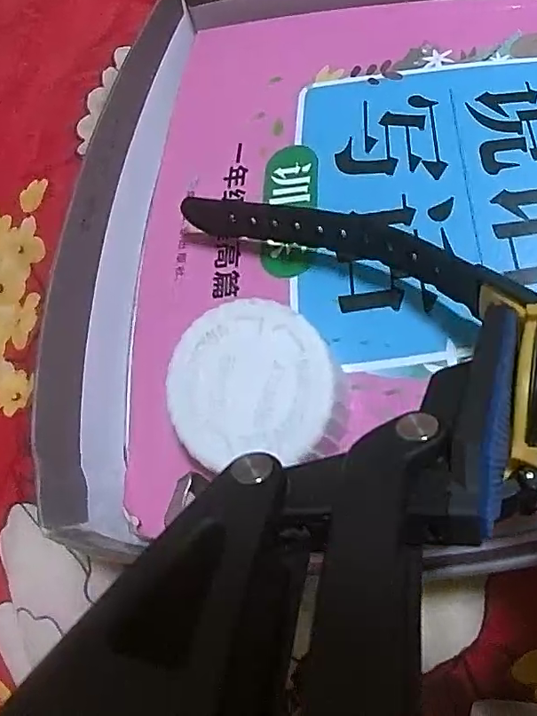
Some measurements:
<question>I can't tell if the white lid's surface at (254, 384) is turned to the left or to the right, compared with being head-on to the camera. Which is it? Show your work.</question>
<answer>Normal (right, down, forward): x=-0.31, y=-0.28, z=-0.91
Result: Left.</answer>
